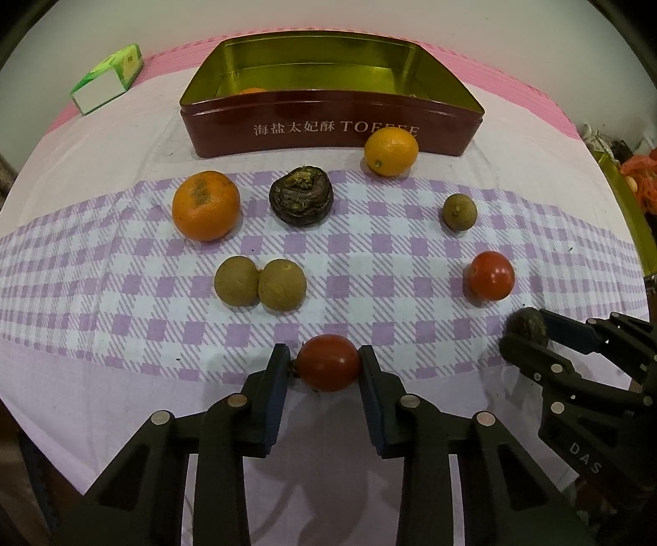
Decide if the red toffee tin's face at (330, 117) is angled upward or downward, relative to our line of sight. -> down
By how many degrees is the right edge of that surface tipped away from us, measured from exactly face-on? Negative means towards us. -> 8
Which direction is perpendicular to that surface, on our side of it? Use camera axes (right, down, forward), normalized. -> (0.11, 0.92, -0.39)
